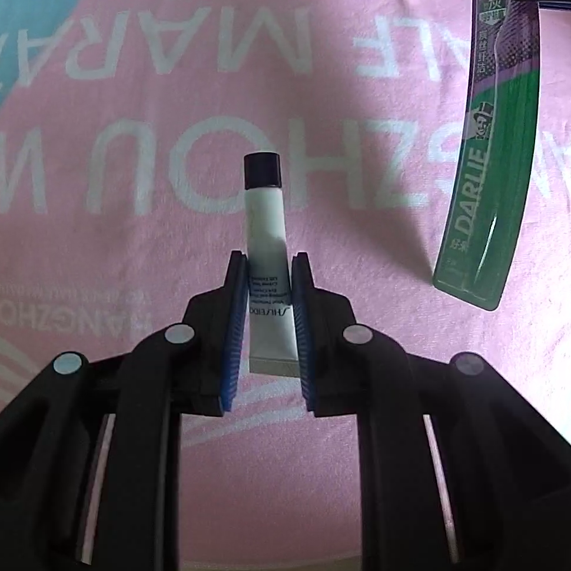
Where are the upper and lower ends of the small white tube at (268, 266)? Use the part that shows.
(261, 152) and (276, 378)

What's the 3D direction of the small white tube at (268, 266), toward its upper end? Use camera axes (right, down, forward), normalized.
(-0.06, -0.97, -0.25)

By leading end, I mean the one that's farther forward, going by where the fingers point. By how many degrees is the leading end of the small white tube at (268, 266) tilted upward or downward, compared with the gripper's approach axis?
72 deg upward.

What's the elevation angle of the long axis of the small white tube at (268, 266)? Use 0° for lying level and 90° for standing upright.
13 deg.

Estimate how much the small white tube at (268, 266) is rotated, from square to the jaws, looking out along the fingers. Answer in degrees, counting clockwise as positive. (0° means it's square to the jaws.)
-4

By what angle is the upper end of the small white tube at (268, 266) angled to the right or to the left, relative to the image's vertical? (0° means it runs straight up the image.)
4 deg to the left.

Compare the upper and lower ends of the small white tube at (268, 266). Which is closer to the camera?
The upper end.

